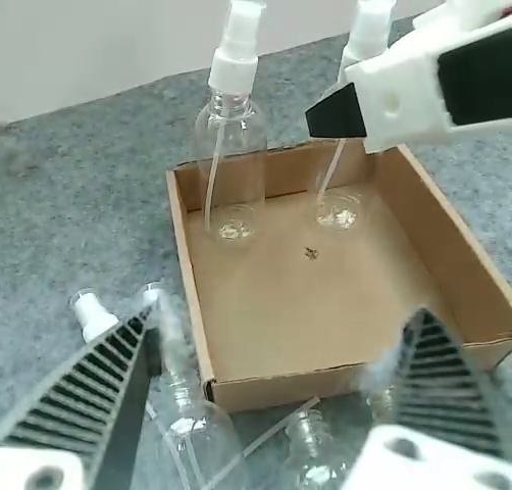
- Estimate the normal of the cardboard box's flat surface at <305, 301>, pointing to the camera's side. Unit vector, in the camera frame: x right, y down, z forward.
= [0.02, -0.64, -0.76]
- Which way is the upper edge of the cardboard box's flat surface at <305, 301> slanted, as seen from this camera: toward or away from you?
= away
